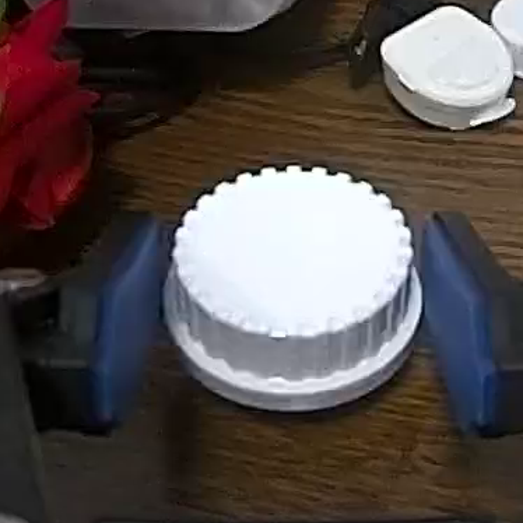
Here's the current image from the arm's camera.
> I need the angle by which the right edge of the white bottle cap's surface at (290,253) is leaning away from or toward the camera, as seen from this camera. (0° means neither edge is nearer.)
Toward by 2 degrees.
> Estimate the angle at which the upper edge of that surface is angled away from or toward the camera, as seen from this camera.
Away by 41 degrees.
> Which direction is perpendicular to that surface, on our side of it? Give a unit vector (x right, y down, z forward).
(-0.05, -0.64, -0.76)
